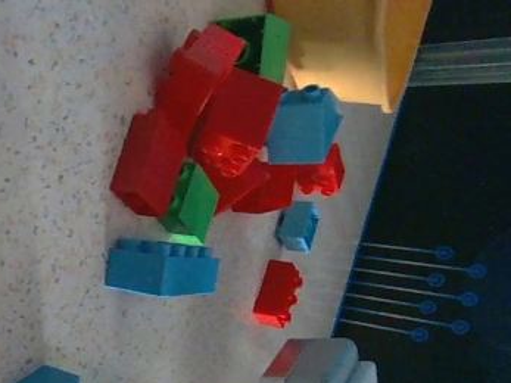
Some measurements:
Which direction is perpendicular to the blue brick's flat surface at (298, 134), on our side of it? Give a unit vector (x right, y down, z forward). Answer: (-0.25, 0.58, -0.77)
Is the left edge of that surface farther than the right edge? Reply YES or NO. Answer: YES
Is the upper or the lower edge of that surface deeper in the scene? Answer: The lower edge
